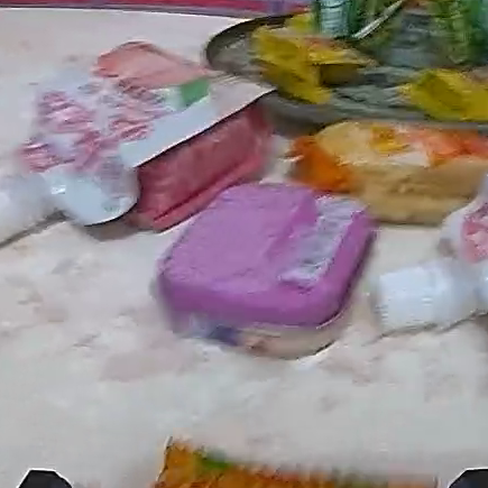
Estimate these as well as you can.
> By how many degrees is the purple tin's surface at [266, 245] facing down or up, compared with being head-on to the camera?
Up by 57 degrees.
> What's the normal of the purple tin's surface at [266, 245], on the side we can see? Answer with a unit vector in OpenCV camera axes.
x=-0.05, y=-0.83, z=-0.55
